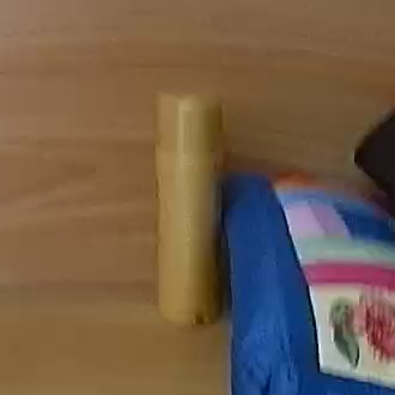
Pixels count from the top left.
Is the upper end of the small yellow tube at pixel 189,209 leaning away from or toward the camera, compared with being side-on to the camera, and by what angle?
17° toward the camera.
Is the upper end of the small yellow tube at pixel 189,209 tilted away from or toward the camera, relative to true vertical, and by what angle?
1° toward the camera.
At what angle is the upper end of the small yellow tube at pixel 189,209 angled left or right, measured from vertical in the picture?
0°.
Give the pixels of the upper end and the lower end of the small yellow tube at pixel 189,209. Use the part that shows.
189,93 and 187,325
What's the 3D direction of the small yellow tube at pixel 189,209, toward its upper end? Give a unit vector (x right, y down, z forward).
(0.03, -0.96, -0.26)
